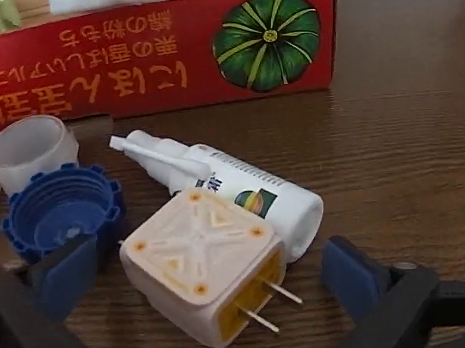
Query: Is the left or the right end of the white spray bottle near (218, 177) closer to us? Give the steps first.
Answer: Ends: right (323, 218); left (113, 134)
Axis, left to right (right, down, forward): x=0.81, y=0.31, z=-0.49
Result: the right end
